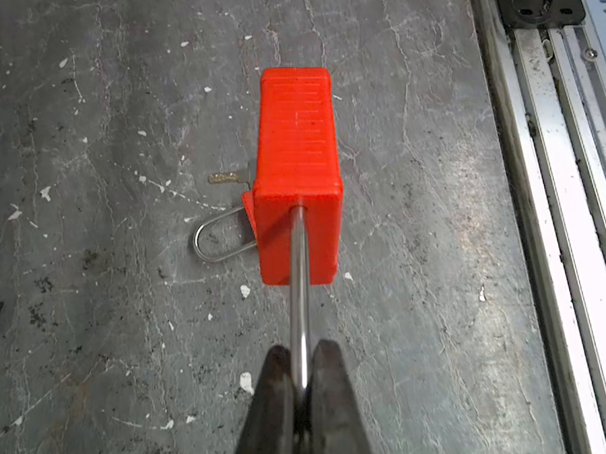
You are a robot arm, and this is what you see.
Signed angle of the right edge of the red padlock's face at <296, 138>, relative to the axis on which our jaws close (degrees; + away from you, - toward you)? -3
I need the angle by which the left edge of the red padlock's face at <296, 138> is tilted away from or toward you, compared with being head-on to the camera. 5 degrees away from me
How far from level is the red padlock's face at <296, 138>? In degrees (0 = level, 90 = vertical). 16 degrees
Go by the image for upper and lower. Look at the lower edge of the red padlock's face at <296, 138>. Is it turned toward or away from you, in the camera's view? toward me
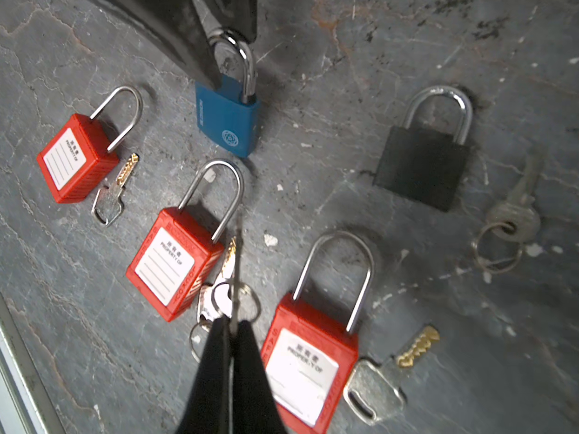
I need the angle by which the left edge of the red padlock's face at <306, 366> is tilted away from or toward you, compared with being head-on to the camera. 11 degrees away from me
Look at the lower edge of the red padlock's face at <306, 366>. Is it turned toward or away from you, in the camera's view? away from me
